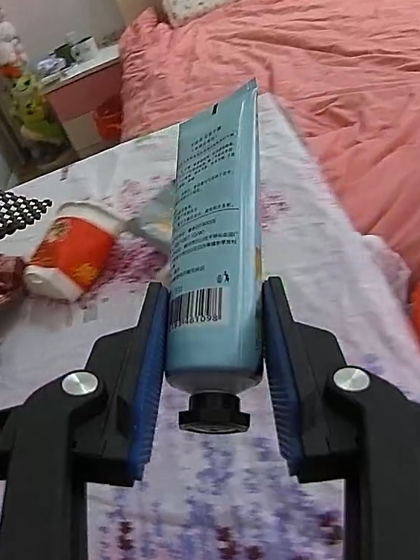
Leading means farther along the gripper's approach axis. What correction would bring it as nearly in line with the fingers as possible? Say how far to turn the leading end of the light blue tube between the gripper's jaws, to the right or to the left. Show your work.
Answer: Ends: upper (215,79); lower (217,432)
Axis, lower to upper (right, down, forward): (0.00, -0.86, 0.50)
Fingers: (0.01, -0.46, 0.89)
Result: 0°.
